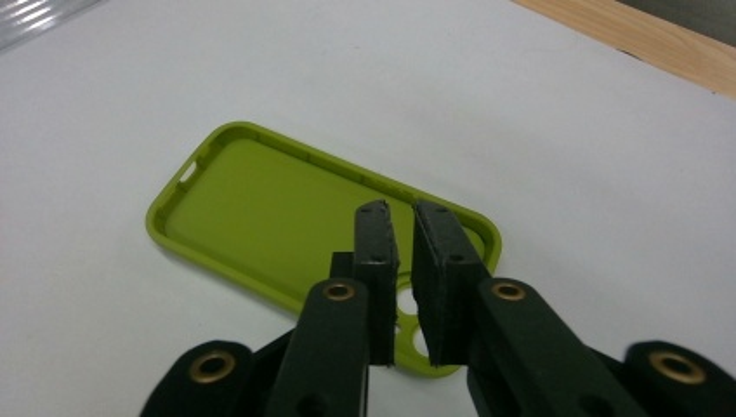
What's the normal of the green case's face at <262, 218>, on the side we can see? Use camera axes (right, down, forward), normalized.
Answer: [0.05, -0.48, -0.88]
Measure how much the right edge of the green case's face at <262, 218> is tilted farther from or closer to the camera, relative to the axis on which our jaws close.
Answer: farther by 2 degrees
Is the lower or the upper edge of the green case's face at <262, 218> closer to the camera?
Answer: lower
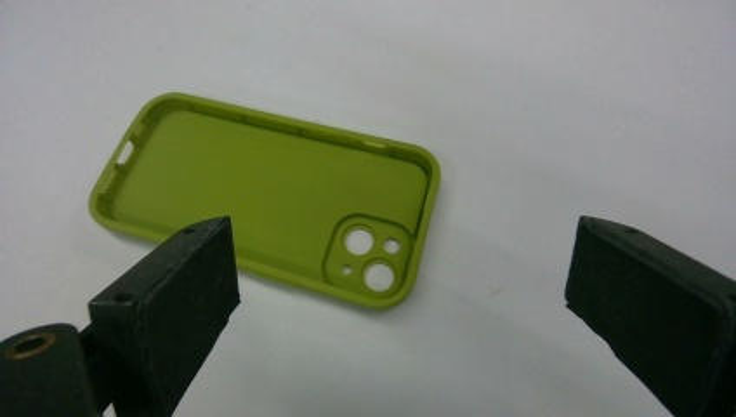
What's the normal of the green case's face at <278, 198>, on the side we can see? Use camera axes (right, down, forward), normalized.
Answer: [-0.04, -0.38, -0.92]
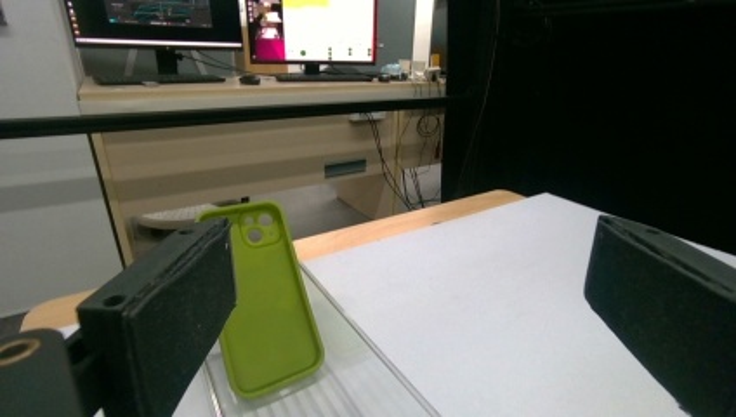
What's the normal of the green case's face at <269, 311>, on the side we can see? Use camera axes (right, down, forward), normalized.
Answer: [0.35, -0.35, -0.87]
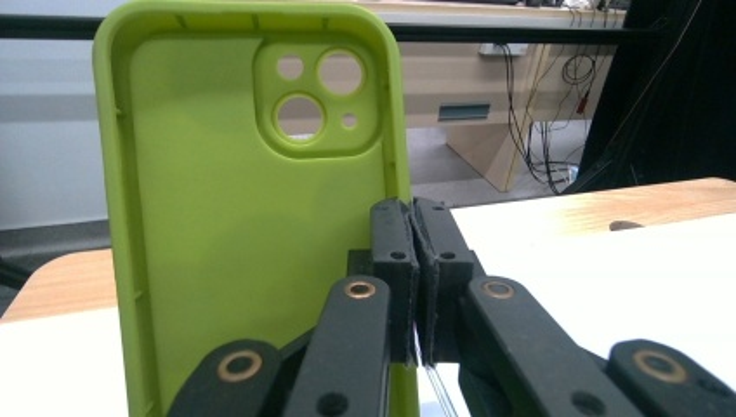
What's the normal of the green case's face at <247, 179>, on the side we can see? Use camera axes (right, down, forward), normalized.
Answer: [0.17, 0.00, -0.99]
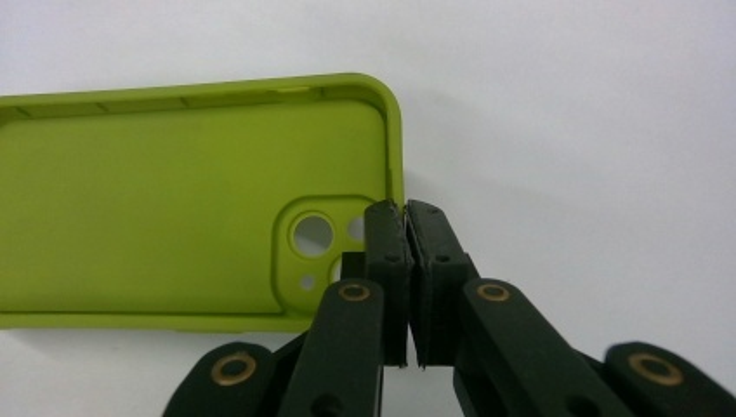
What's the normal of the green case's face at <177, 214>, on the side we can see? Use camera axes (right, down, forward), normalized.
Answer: [-0.09, -0.18, -0.98]
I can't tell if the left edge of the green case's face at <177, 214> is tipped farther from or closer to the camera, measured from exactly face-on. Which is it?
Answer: farther
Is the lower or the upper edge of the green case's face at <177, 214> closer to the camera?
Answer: lower
